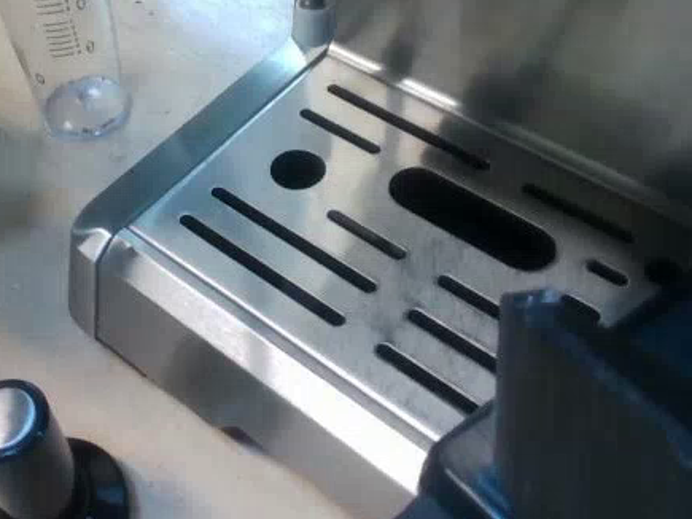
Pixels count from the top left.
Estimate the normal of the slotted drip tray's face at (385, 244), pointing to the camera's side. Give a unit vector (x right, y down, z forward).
x=0.02, y=-0.60, z=-0.80

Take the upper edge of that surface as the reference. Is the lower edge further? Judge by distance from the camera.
no

